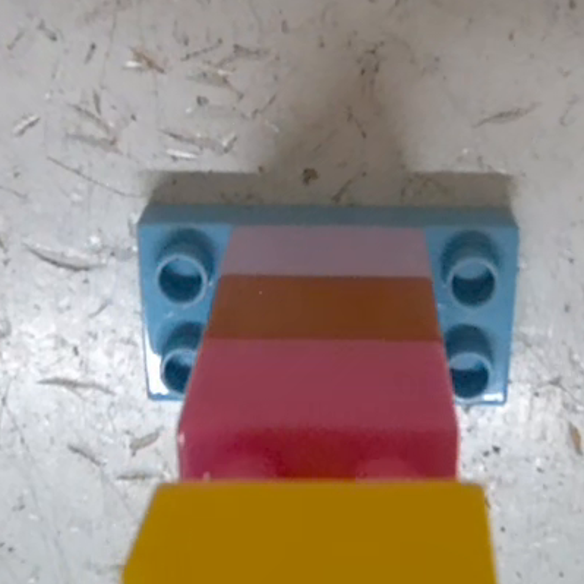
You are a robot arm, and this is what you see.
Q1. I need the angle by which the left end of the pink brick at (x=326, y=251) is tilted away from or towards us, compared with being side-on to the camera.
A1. towards by 2°

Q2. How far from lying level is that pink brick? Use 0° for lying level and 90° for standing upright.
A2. 1°

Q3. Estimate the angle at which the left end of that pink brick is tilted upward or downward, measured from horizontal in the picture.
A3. up by 1°

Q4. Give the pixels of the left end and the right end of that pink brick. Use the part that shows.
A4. (x=221, y=249) and (x=431, y=253)

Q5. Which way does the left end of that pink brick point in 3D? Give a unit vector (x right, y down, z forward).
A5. (-1.00, -0.02, 0.00)

